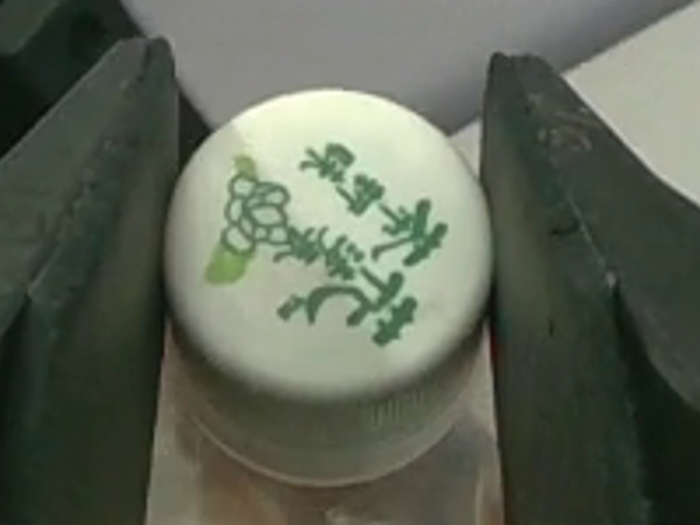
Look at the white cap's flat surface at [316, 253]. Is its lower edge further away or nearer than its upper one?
Nearer.

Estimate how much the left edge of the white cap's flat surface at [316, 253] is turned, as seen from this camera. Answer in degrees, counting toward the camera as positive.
-4

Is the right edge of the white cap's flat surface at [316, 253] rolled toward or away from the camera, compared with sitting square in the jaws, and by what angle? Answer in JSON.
{"direction": "toward", "degrees": 3}

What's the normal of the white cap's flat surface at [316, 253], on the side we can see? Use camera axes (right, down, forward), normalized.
[-0.05, -0.25, -0.97]

